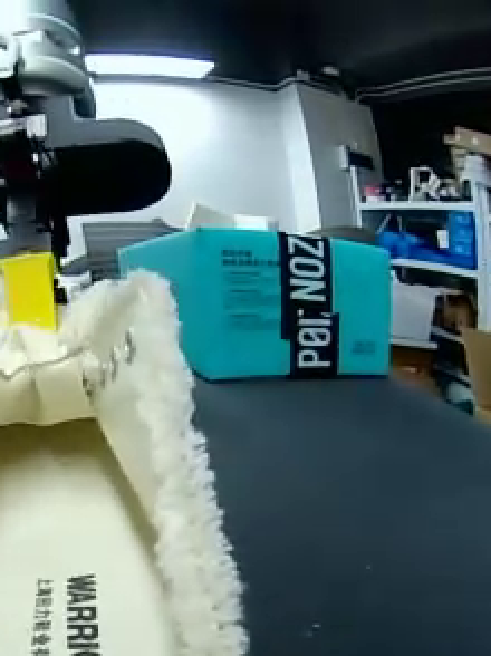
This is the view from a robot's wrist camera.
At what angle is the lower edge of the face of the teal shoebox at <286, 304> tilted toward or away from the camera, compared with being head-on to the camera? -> 6° away
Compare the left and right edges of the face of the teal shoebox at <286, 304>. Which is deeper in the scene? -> right
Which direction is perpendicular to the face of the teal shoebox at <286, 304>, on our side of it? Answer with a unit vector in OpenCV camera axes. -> x=0.44, y=0.13, z=-0.89
